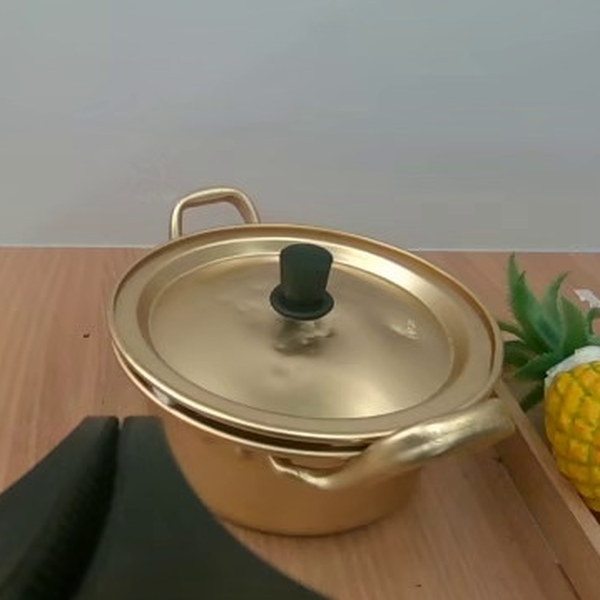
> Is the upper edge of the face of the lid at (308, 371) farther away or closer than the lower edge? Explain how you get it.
Normal (right, down, forward): x=0.11, y=-0.86, z=-0.51
Result: Farther away
